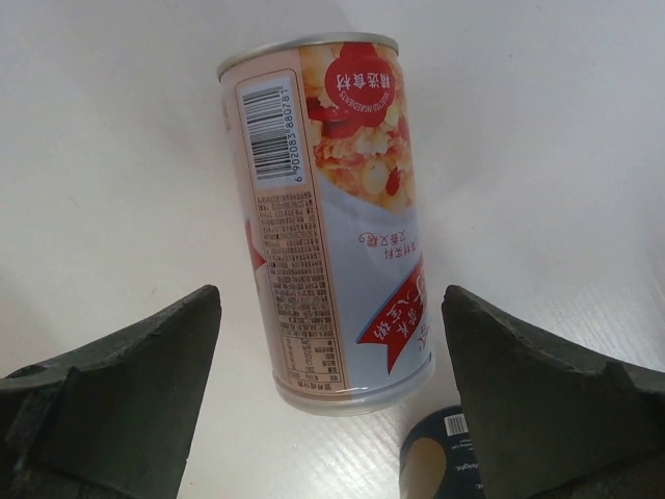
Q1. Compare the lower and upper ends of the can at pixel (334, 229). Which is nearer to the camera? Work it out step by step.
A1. Ends: lower (362, 412); upper (305, 37)
Axis, upper to lower (right, down, forward): x=0.15, y=0.96, z=0.22
Result: Upper.

